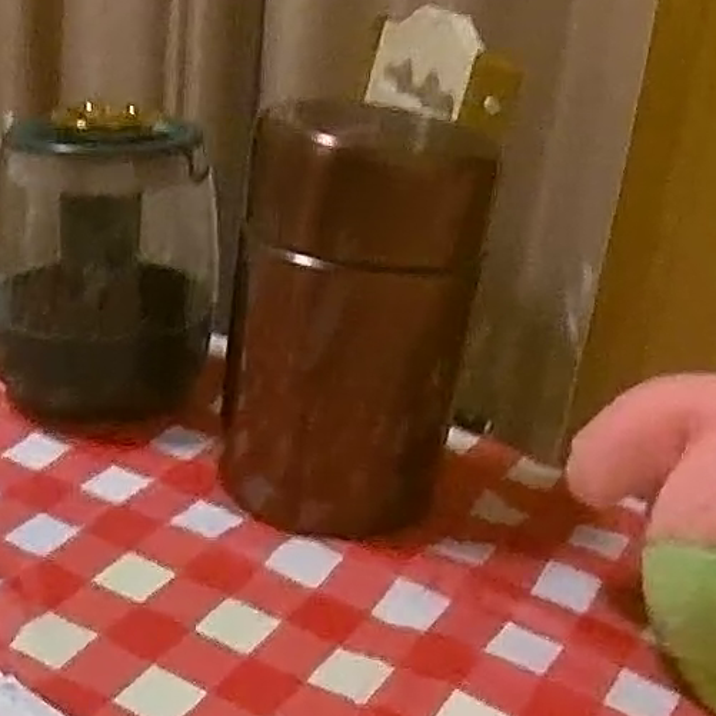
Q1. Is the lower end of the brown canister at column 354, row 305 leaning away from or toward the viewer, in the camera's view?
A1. Away

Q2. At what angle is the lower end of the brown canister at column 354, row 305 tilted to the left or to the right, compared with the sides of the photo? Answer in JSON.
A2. {"direction": "left", "degrees": 8}

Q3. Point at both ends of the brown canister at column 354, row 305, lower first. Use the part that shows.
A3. column 320, row 538 and column 388, row 76

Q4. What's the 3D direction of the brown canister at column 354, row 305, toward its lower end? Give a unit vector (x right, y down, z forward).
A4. [-0.14, 0.95, 0.29]

